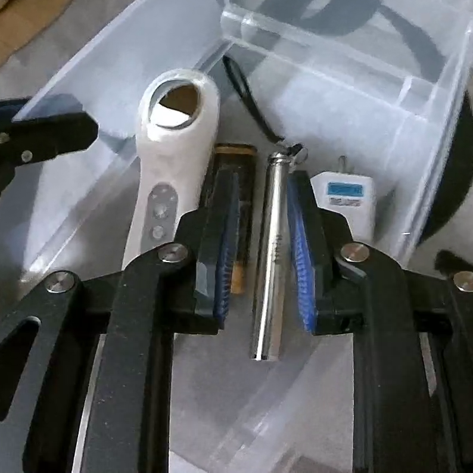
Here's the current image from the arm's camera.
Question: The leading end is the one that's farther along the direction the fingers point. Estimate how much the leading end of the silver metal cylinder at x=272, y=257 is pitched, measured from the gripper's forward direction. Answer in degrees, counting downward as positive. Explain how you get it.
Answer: Ends: upper x=278, y=152; lower x=265, y=360
Axis, lower to upper (right, down, forward): [0.10, -0.97, 0.24]
Fingers: [0.05, -0.60, 0.80]
Result: -39

